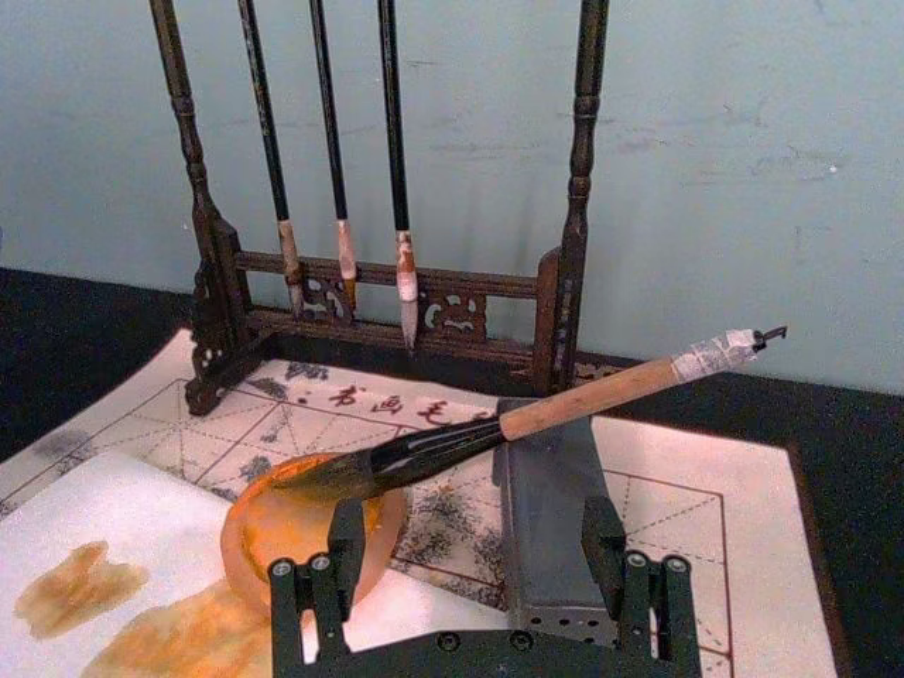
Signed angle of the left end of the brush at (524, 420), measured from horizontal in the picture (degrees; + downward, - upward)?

19

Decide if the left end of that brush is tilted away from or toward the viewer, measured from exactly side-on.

away

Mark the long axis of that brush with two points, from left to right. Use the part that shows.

(279, 503) and (787, 331)

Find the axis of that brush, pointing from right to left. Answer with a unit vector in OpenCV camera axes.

x=-0.86, y=0.36, z=0.36

